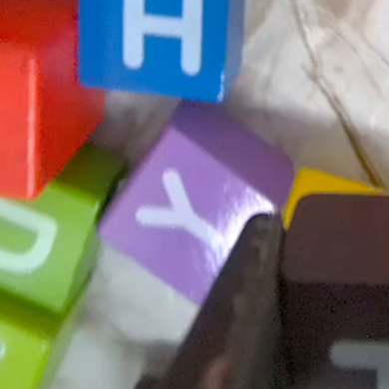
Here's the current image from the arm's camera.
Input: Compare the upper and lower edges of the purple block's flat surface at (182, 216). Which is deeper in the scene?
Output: lower
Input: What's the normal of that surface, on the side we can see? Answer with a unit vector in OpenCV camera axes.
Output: (-0.30, 0.57, -0.77)
